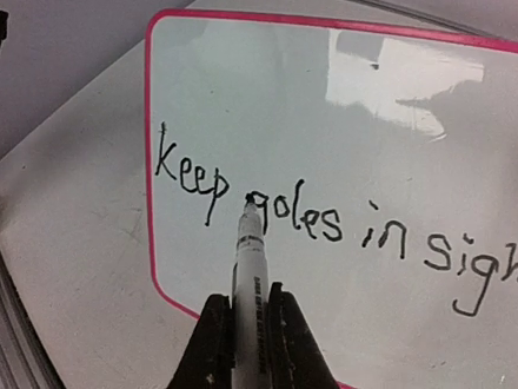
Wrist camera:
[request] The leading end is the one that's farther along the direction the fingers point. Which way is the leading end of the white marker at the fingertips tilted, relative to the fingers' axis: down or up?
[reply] Down
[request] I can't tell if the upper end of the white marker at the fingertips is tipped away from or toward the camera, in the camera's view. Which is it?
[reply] Away
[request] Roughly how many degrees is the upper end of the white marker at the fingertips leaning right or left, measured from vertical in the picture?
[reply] 0°
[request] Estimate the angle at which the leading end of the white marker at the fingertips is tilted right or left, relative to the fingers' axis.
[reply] 0°
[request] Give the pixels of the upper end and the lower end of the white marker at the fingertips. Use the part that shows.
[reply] [249, 200] and [251, 388]
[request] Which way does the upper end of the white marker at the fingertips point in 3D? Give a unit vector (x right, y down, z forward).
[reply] [-0.02, -0.43, 0.90]
